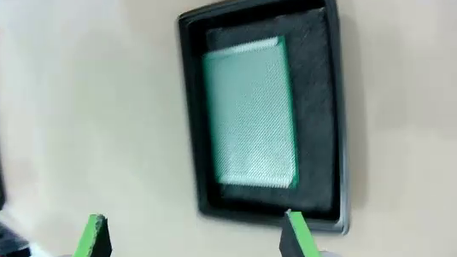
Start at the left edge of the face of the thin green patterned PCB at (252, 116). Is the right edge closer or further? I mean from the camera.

closer

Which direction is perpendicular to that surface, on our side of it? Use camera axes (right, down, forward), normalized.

x=-0.49, y=0.10, z=-0.86

